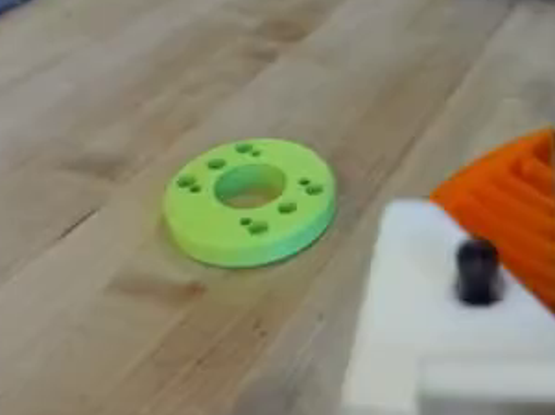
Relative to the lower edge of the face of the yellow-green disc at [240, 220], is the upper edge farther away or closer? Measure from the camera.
farther away
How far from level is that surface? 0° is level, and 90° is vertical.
1 degree
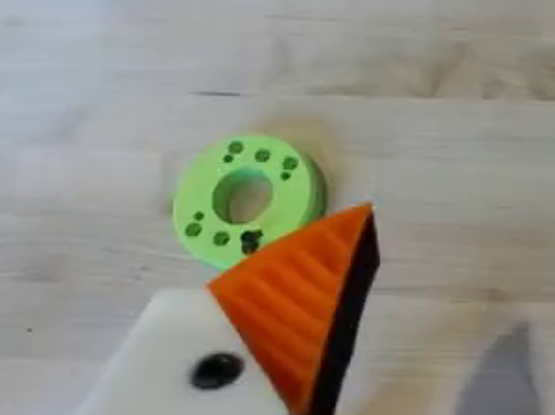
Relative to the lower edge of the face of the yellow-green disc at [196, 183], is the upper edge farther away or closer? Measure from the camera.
farther away
